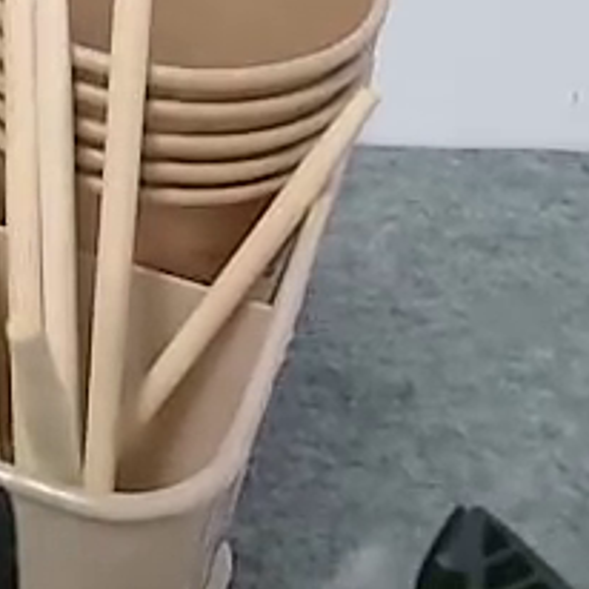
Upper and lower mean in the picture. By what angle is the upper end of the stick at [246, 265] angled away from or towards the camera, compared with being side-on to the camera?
Towards by 14°.
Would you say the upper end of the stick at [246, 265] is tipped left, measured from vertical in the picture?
No.
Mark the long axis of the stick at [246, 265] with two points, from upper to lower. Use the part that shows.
[372, 92] and [123, 434]
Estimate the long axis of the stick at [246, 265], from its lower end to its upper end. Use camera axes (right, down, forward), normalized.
(0.58, -0.78, -0.24)
